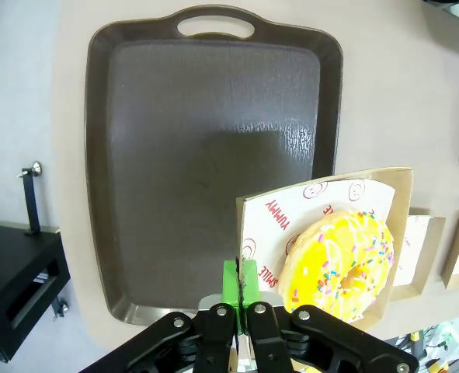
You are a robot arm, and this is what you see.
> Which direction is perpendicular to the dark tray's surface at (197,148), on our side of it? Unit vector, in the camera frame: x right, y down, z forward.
x=0.04, y=0.25, z=-0.97
